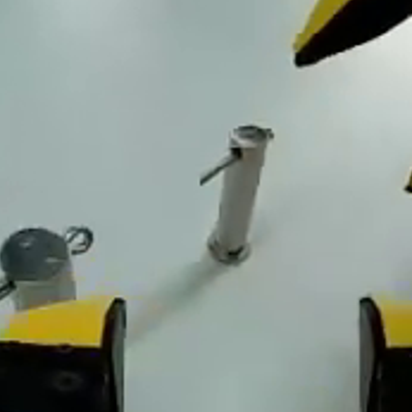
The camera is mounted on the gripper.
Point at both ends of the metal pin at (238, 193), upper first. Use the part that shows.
(251, 125) and (225, 262)
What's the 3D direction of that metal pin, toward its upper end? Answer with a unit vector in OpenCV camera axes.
(0.10, -0.70, -0.71)
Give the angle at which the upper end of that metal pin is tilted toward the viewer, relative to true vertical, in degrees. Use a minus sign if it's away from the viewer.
0
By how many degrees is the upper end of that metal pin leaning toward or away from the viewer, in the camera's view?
toward by 44°
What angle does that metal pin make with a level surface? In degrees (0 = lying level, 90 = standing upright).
90°
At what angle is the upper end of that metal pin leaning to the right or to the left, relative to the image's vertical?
right by 11°
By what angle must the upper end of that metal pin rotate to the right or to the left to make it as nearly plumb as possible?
0°
